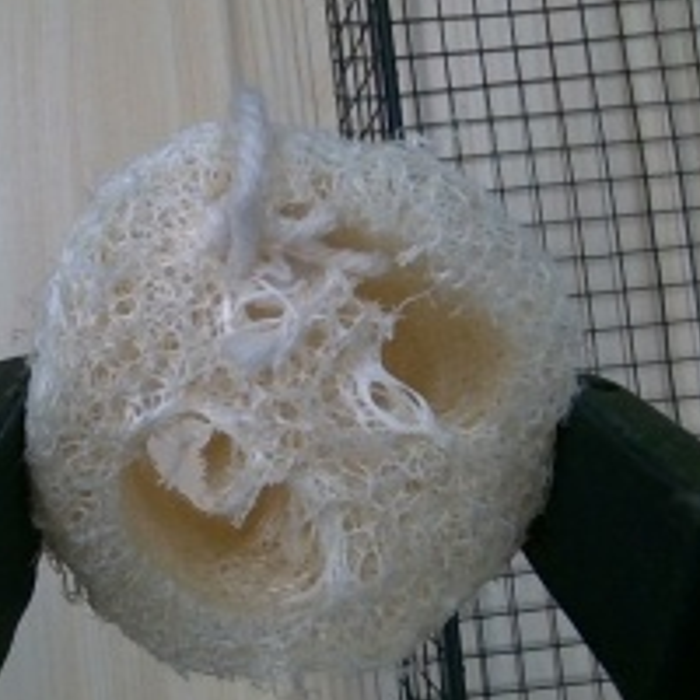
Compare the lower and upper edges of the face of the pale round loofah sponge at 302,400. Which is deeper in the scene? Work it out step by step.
Normal (right, down, forward): x=0.26, y=0.15, z=-0.95
Result: Lower

